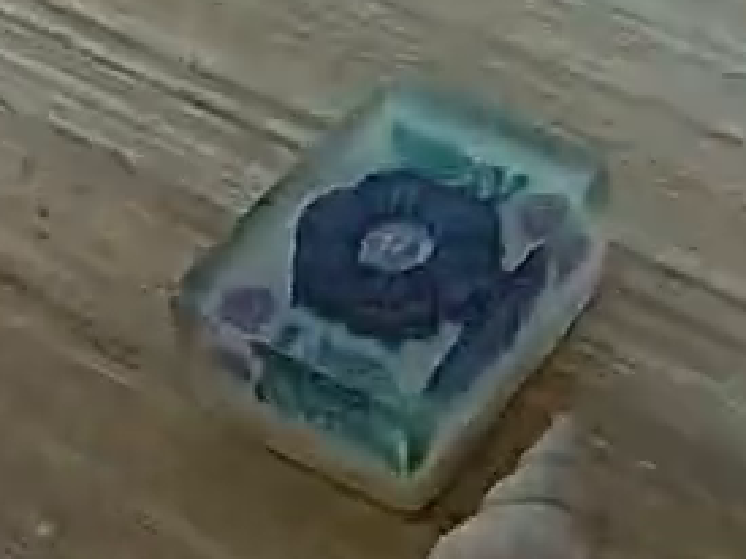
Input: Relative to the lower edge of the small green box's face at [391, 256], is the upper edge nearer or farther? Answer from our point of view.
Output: Farther.
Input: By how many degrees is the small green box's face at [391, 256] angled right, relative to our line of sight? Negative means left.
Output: -3
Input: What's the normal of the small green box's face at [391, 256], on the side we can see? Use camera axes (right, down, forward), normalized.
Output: x=-0.05, y=-0.63, z=-0.77
